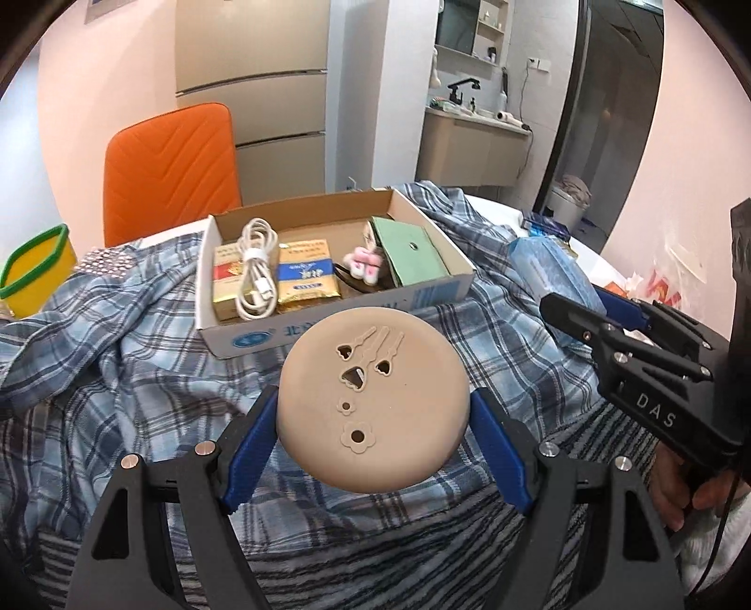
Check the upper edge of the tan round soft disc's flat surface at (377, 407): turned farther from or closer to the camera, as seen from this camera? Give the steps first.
Normal (right, down, forward): x=0.05, y=-0.53, z=-0.85
Result: farther
